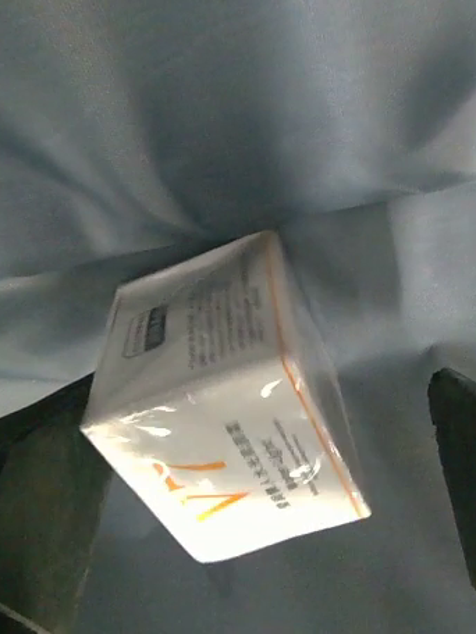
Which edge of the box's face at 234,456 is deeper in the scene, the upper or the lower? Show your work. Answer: Normal (right, down, forward): [-0.03, 0.53, -0.84]
Result: The lower edge.
